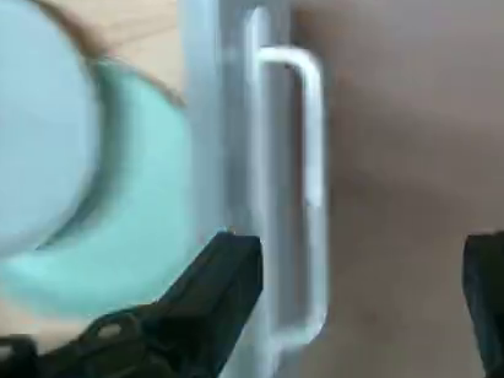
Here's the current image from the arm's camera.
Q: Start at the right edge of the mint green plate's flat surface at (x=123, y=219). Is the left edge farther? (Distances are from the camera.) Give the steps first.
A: Normal (right, down, forward): x=-0.27, y=0.30, z=-0.91
Result: yes
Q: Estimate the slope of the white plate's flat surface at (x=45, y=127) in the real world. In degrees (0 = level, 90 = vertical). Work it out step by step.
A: Normal (right, down, forward): x=-0.21, y=0.29, z=-0.93
Up: x=-0.29, y=0.31, z=-0.91
Result: 5°
